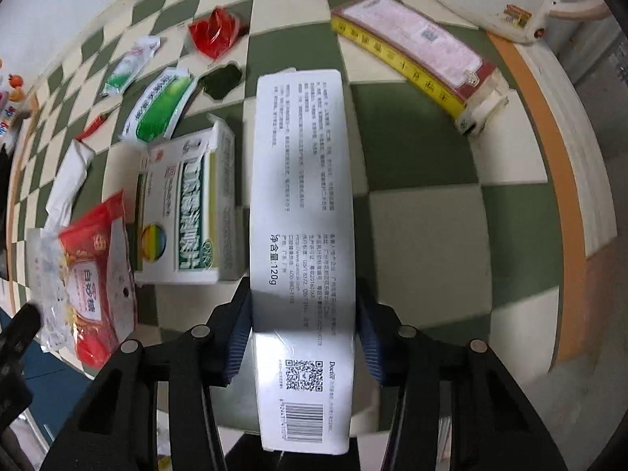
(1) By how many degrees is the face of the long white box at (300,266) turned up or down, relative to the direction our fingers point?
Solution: up by 23°
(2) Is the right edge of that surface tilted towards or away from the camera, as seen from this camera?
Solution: towards the camera
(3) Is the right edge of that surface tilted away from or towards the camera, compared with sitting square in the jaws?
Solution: towards the camera
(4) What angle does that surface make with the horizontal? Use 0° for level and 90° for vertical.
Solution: 2°
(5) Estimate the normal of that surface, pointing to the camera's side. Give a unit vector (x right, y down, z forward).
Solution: [-0.11, -0.10, -0.99]
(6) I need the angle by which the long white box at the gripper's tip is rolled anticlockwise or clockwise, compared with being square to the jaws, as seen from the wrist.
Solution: anticlockwise by 1°
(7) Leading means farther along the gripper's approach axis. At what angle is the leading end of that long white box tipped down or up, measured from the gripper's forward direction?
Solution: up by 66°
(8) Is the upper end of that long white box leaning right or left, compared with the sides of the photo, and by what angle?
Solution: left by 1°
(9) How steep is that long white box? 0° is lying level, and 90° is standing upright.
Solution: 1°
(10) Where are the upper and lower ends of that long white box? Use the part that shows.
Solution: (301,69) and (305,456)
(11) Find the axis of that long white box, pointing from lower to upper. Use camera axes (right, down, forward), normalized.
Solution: [-0.02, -0.99, 0.10]
